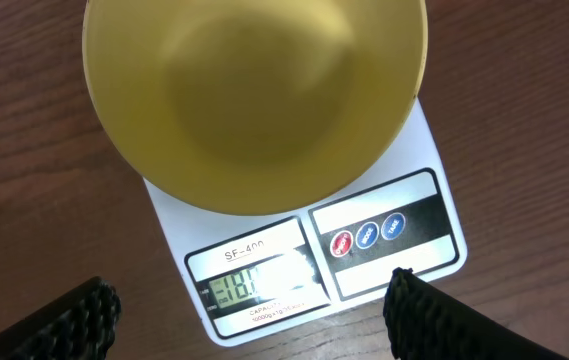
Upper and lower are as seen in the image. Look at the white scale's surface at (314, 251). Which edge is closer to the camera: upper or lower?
The upper edge.
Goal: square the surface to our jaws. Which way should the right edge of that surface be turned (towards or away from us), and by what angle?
Turn it 3° away from us.
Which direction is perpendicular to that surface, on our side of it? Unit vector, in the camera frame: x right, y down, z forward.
(0.05, 0.13, -0.99)
